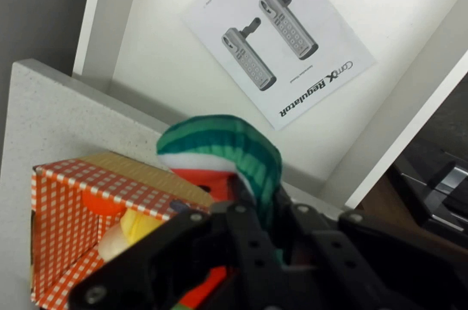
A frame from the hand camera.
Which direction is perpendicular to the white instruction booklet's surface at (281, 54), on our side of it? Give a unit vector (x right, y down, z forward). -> x=-0.15, y=0.39, z=-0.91
